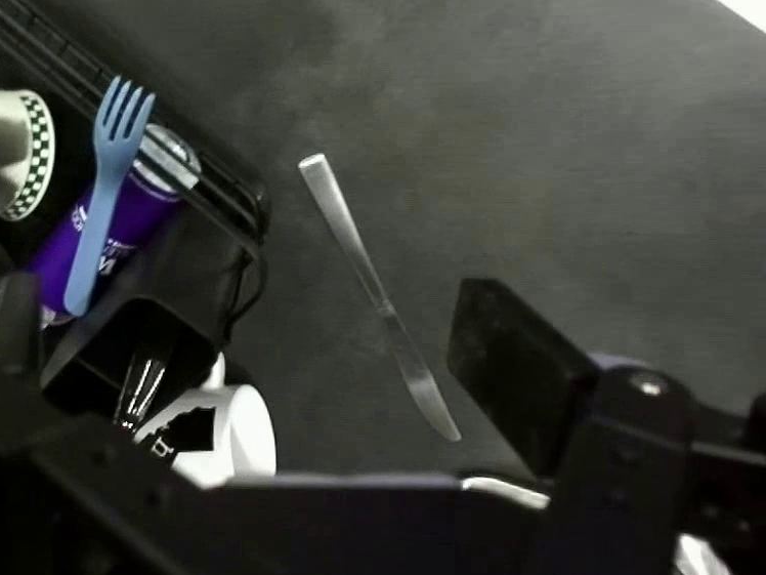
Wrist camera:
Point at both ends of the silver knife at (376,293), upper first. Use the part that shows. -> (308,157) and (451,442)
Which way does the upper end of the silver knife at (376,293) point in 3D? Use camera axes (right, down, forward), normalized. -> [-0.38, -0.84, -0.39]
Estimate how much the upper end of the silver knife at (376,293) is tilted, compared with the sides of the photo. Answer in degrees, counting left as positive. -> 27
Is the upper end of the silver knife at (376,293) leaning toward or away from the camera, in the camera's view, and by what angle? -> toward by 24°
